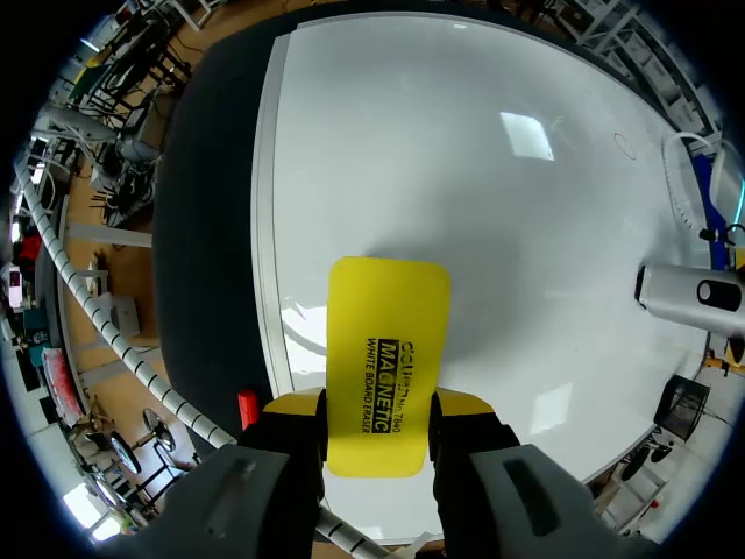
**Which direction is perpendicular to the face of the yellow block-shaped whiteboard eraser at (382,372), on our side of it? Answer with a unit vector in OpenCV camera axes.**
x=0.02, y=-0.01, z=-1.00

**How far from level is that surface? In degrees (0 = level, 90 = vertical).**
4°

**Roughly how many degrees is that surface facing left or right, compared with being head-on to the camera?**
4° right

